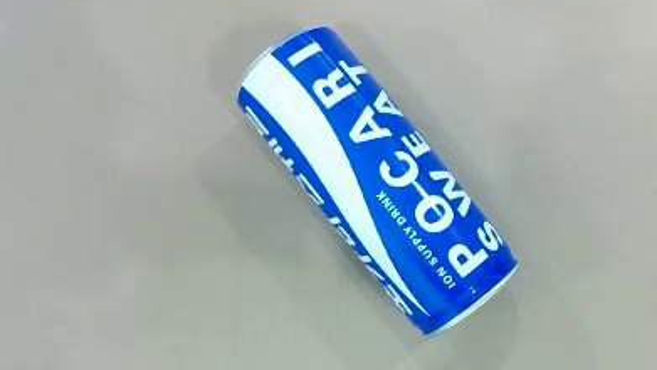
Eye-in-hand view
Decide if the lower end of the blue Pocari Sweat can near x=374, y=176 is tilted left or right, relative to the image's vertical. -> right
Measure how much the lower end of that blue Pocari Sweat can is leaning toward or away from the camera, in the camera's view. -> 8° toward the camera
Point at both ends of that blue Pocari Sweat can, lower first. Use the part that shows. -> x=475, y=308 and x=271, y=47
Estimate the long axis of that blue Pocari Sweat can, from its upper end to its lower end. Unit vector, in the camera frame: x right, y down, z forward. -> [0.60, 0.78, -0.16]
